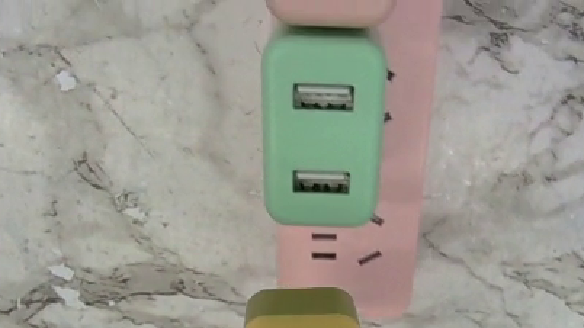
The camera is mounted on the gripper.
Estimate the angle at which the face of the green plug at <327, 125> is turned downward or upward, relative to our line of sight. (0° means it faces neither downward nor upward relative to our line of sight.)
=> 13 degrees down
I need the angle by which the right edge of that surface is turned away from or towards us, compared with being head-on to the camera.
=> 1 degree towards
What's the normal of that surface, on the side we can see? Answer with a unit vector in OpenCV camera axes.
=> (-0.06, 0.29, -0.96)
